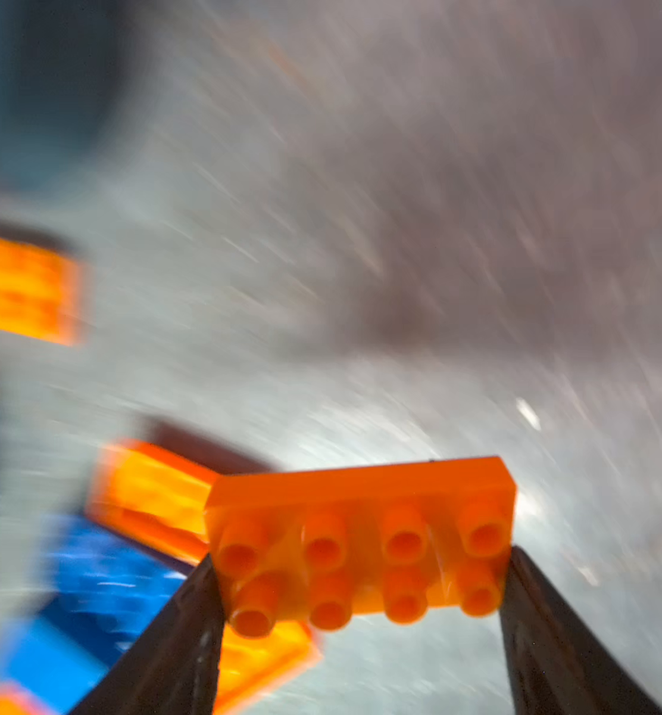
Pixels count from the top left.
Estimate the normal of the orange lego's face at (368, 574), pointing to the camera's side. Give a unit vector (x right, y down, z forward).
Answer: [-0.02, 0.30, -0.95]
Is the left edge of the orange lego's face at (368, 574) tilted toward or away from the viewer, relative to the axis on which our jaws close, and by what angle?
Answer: 2° toward the viewer.
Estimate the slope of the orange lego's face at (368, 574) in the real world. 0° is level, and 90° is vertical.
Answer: 11°.
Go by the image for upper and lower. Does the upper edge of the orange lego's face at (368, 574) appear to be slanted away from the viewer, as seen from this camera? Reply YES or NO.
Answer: NO
